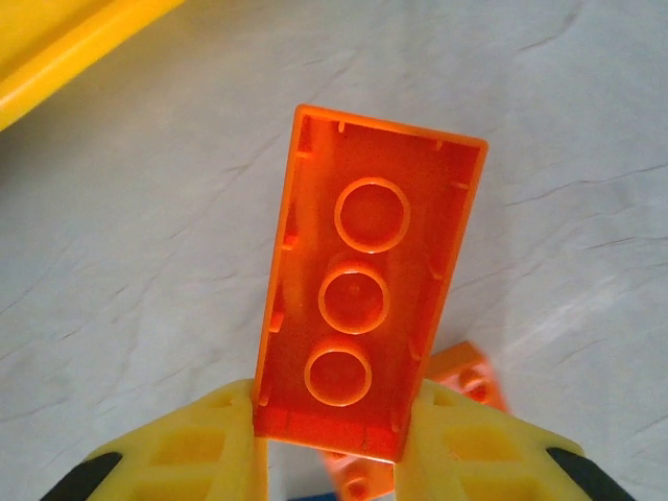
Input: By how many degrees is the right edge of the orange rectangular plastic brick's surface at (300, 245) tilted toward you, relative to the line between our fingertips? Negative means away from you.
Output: 1
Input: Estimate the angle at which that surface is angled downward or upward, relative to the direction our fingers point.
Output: Upward by 15°
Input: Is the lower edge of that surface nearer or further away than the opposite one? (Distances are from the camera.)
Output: Further away
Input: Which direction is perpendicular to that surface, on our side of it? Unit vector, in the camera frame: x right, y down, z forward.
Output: [0.00, 0.19, -0.98]
